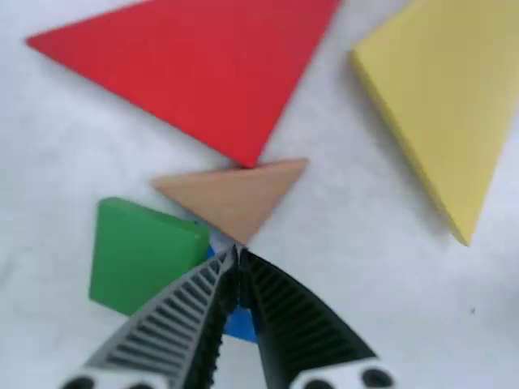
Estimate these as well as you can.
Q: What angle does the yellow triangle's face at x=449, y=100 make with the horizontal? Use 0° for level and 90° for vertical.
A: 2°
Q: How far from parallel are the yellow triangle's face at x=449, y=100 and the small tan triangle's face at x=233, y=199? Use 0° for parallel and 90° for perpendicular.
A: 3°
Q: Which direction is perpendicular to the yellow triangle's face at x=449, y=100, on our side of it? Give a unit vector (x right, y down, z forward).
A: x=0.03, y=0.24, z=-0.97
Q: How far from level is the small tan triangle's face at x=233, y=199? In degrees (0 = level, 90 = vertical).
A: 2°
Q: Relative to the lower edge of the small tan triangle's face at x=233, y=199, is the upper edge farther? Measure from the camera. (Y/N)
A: N
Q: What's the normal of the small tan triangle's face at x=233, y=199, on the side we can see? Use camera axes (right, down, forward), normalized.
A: x=-0.03, y=0.26, z=-0.96
